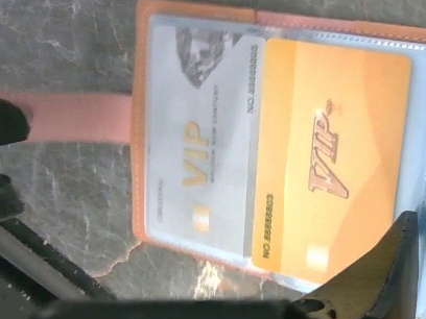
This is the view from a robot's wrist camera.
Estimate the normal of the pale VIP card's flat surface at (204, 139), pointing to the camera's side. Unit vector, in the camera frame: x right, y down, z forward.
x=-0.72, y=0.10, z=-0.68
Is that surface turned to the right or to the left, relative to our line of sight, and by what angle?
to the left by 47 degrees
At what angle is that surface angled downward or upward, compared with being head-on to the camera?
downward by 5 degrees
